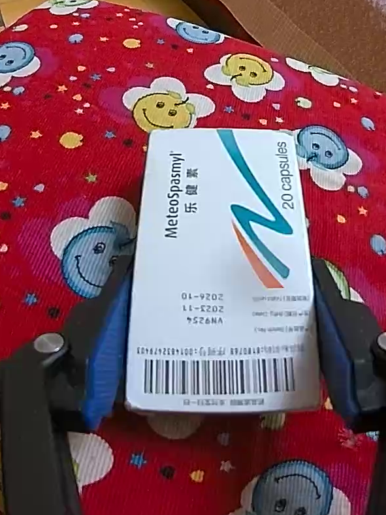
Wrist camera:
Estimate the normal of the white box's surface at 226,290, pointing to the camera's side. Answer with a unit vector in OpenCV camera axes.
x=-0.03, y=-0.36, z=-0.93

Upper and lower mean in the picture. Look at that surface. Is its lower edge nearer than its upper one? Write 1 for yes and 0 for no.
1

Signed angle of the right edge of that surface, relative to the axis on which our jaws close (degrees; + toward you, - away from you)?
-2

